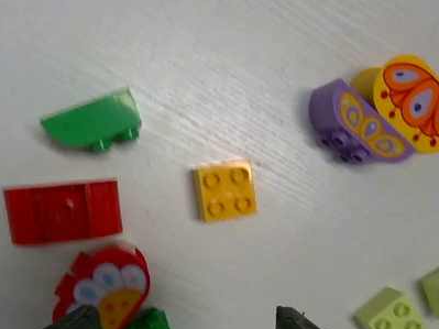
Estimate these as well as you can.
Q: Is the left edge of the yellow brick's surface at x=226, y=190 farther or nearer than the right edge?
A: Nearer
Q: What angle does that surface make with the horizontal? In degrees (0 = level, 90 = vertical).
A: 2 degrees
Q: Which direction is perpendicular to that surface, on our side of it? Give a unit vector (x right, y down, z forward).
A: x=0.19, y=0.00, z=-0.98
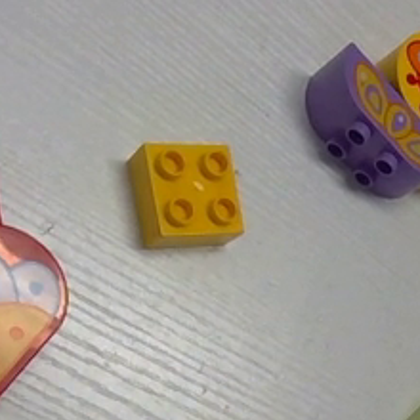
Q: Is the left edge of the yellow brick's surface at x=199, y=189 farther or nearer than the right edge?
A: Nearer
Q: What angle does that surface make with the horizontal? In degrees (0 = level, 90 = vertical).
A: 3 degrees
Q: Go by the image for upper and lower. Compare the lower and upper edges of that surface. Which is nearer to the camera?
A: The lower edge
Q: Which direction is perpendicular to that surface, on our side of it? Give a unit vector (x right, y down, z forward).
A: x=0.35, y=-0.24, z=-0.91
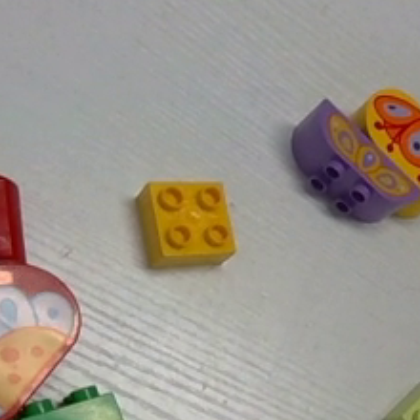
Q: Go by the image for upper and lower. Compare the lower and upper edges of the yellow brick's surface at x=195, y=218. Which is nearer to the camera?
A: The lower edge
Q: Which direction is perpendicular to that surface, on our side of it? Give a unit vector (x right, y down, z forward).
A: x=0.30, y=-0.31, z=-0.90
